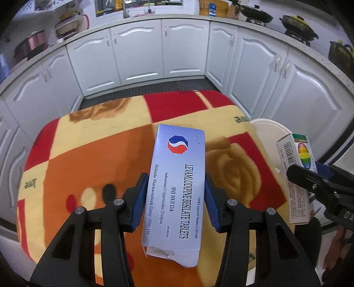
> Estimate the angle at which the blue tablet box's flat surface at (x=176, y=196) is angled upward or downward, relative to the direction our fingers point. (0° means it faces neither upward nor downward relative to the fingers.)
43° upward
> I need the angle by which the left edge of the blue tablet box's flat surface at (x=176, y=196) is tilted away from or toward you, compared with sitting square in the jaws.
4° toward me
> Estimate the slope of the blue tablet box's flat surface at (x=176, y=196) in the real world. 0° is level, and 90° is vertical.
11°
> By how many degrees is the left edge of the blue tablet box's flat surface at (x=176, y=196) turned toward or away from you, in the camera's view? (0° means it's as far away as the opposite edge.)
6° toward me
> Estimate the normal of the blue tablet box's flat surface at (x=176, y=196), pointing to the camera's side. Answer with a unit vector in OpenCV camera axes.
(0.10, -0.46, -0.88)
